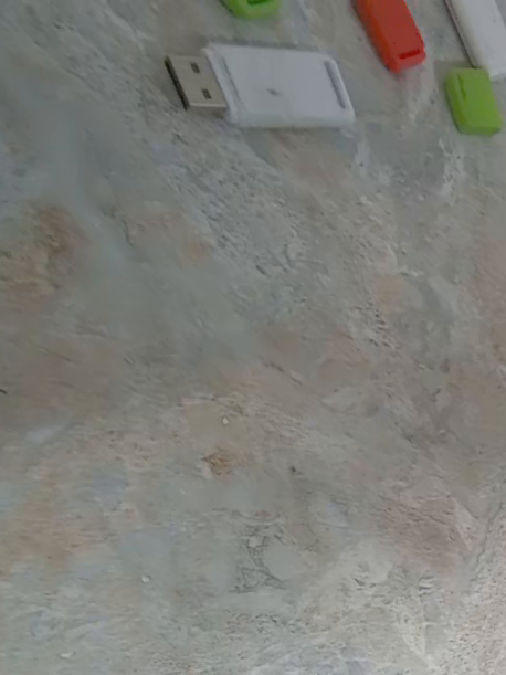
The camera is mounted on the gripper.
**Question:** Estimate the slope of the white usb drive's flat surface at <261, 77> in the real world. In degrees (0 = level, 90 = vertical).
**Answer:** 2°

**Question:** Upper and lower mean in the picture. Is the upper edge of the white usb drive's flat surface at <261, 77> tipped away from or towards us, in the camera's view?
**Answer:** Away

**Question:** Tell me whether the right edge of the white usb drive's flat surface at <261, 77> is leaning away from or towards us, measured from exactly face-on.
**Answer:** Away

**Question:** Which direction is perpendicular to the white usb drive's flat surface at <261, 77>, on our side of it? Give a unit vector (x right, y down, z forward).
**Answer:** x=0.37, y=-0.30, z=-0.88

